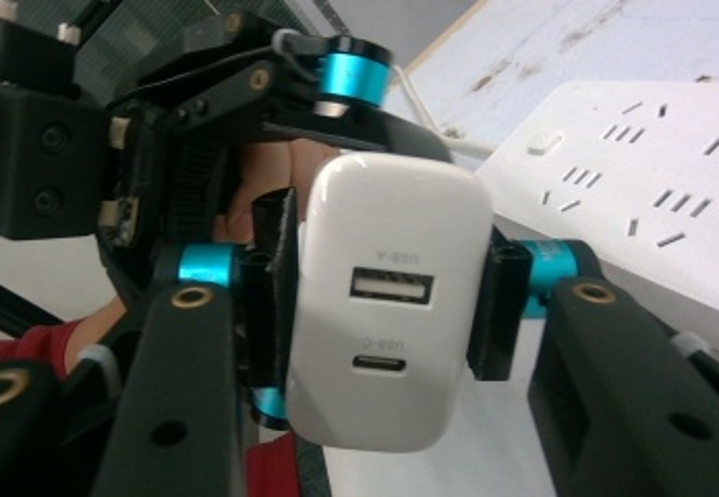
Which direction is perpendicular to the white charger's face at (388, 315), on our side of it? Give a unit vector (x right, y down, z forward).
[0.05, 0.14, -0.99]
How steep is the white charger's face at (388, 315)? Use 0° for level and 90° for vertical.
68 deg
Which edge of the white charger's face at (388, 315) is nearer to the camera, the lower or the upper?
upper
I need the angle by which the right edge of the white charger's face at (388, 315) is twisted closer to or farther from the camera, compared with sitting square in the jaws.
1 deg closer
